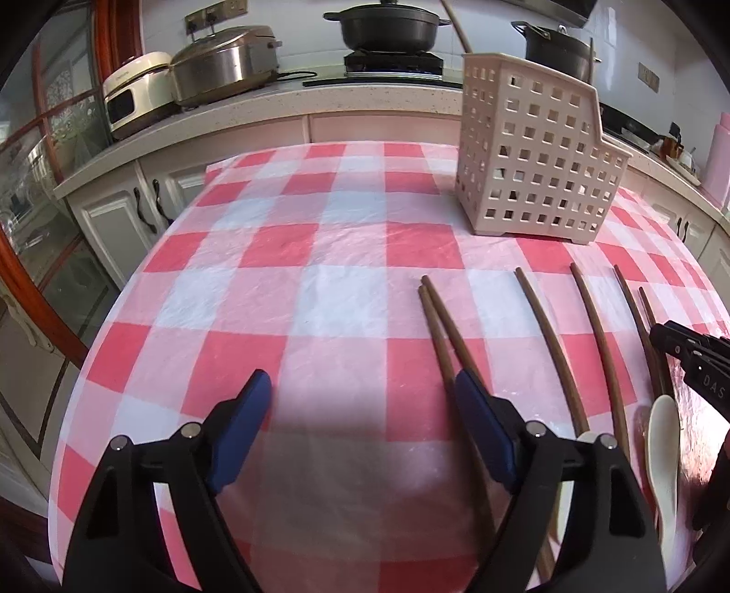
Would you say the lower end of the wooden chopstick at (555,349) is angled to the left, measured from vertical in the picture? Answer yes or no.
no
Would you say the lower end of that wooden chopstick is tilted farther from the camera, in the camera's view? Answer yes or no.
no
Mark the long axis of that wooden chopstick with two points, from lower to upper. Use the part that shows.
(583,433) and (516,268)
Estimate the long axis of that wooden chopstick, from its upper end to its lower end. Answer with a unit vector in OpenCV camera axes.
(0.04, 0.75, -0.66)
